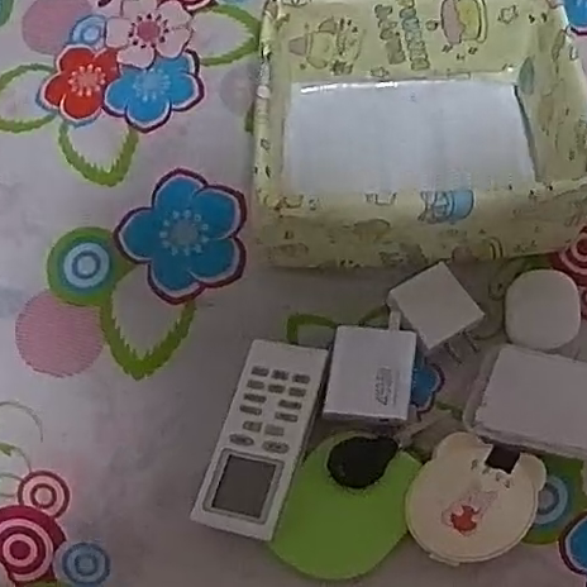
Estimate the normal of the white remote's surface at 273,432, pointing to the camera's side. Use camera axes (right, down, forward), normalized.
[-0.14, -0.40, -0.91]

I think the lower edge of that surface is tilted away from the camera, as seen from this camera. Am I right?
no

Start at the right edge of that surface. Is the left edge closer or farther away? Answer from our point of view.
farther away

